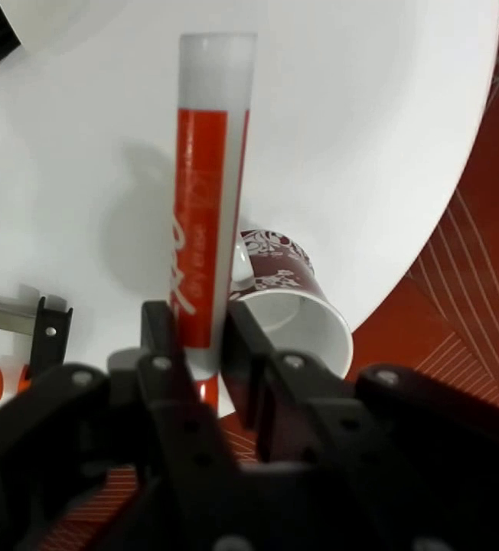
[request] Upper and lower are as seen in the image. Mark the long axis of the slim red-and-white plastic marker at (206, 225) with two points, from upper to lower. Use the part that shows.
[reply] (217, 33) and (196, 404)
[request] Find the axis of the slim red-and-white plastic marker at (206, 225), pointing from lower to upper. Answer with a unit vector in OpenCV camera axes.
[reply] (0.09, -0.88, -0.48)
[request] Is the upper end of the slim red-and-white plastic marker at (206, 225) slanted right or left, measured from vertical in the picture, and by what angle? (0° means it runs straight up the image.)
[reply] Right by 3 degrees
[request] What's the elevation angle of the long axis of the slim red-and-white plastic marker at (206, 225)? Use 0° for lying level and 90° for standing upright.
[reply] 1 degree
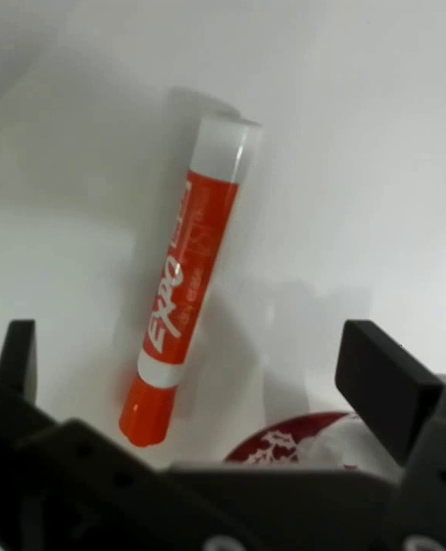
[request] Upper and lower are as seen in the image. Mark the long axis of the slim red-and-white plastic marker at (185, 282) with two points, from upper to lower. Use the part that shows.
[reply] (235, 114) and (137, 445)
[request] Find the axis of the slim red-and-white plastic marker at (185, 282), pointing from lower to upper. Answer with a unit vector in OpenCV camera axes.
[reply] (0.28, -0.91, -0.31)
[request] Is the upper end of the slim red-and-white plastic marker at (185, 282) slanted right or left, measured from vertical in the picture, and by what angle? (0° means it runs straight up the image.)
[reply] Right by 17 degrees
